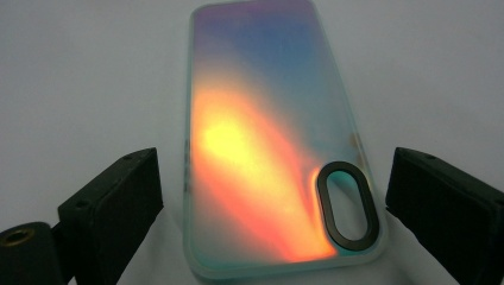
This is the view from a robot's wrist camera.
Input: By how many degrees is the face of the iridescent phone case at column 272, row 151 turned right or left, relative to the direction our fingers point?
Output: 3° left
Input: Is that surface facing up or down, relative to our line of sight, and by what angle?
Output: 25° up
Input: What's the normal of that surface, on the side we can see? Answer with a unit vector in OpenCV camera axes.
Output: x=-0.03, y=-0.45, z=-0.89
